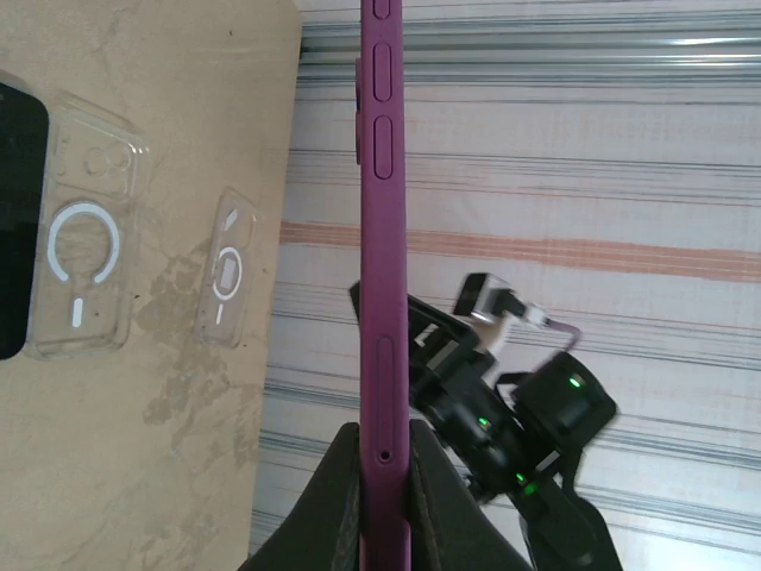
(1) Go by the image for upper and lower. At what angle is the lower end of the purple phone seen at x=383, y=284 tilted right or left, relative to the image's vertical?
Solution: right by 1°
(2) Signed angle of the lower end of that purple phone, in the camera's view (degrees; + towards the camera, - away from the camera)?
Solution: 11
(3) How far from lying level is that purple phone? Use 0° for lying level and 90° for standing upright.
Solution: 8°
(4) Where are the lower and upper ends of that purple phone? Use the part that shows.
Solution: x=388, y=570 and x=378, y=0
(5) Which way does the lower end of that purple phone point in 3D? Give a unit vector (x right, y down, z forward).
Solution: (0.02, 0.99, -0.13)
